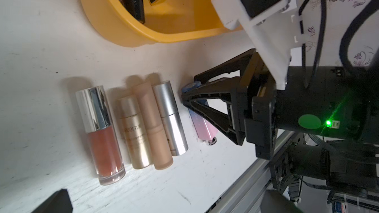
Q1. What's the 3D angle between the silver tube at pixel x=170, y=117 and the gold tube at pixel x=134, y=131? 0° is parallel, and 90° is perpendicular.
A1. 7°

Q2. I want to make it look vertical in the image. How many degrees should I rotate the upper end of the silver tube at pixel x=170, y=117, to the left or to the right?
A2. Turn it right by 16°

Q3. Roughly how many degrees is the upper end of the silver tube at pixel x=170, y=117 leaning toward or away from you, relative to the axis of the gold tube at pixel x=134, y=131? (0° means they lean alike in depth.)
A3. Toward by 5°

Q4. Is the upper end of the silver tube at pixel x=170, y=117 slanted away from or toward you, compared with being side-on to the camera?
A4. Toward

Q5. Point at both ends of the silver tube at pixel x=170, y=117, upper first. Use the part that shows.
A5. x=160, y=82 and x=181, y=154

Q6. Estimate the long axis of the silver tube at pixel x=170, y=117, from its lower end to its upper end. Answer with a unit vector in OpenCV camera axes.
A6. [-0.27, -0.94, -0.20]

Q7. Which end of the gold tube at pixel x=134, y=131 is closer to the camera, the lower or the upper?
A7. Upper

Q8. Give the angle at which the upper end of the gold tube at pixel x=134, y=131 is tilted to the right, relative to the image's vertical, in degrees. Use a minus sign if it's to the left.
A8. -12

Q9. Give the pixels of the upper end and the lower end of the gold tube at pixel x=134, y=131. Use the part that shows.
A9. x=127, y=96 and x=142, y=168

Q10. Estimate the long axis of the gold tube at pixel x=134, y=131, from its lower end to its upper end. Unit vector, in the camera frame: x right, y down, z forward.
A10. [-0.20, -0.97, -0.11]

